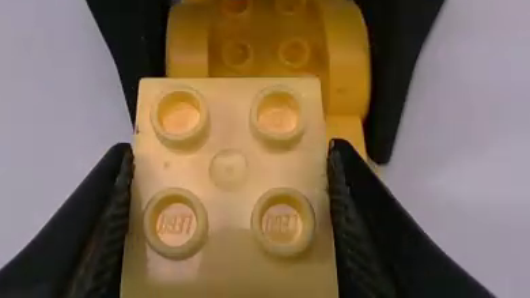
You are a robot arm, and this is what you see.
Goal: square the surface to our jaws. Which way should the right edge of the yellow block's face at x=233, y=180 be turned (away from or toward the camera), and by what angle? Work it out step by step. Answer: Normal (right, down, forward): (0.04, -0.23, -0.97)
Line between the fingertips: (1.00, -0.02, 0.05)
Result: 0°
